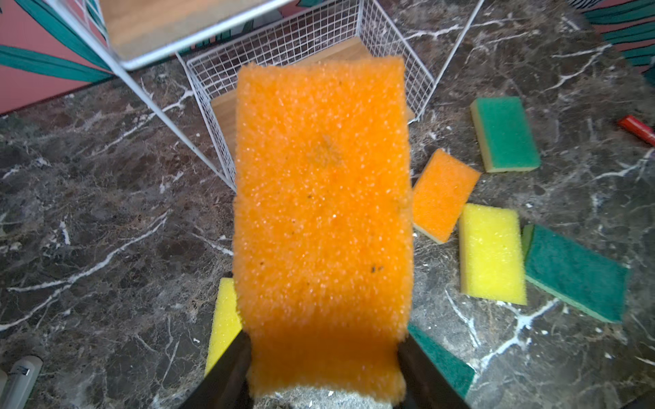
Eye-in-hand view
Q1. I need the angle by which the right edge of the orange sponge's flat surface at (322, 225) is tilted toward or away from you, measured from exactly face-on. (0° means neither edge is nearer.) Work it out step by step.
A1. Normal (right, down, forward): (-0.01, -0.07, -1.00)
Result: Toward by 2°

